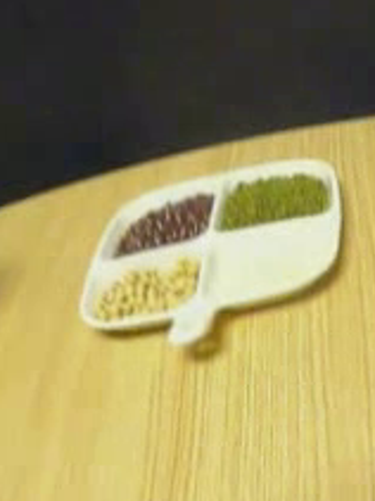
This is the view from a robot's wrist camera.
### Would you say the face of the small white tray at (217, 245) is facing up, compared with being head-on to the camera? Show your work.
Normal (right, down, forward): x=-0.34, y=-0.79, z=-0.51
Result: yes

